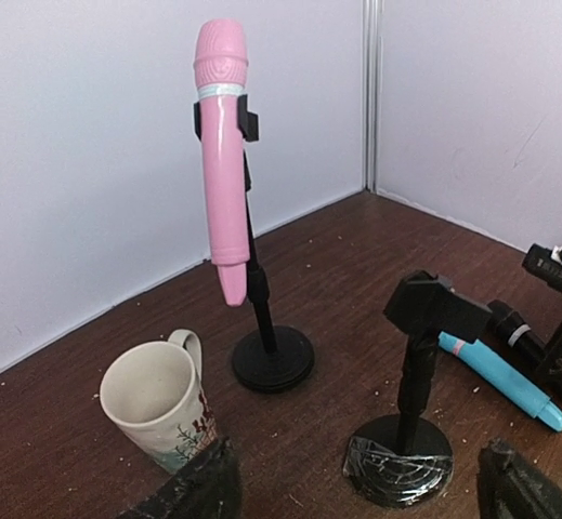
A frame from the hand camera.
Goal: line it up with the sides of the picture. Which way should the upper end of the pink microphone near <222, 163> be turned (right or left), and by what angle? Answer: turn it right by 3 deg
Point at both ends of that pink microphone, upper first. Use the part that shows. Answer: <221, 19> and <236, 305>
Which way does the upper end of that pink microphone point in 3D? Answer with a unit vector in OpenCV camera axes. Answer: [-0.08, -0.98, -0.20]
